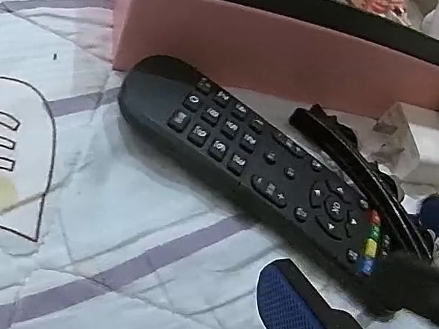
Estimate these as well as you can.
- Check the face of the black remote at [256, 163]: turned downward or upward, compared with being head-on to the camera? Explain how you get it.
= Normal (right, down, forward): [0.45, -0.50, -0.74]
Result: up
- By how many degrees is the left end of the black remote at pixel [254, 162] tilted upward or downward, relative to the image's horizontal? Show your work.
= Ends: left [127, 74]; right [375, 255]
Result: 36 degrees up
